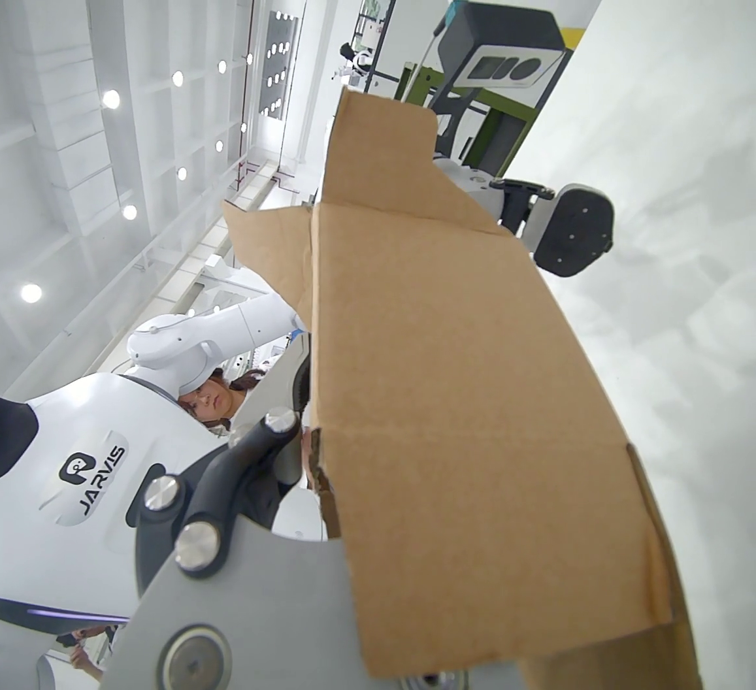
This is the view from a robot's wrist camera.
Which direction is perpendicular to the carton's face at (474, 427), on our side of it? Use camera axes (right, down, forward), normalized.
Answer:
x=0.22, y=-0.51, z=-0.83
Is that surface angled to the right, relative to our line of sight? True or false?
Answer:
true
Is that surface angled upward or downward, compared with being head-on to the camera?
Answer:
up
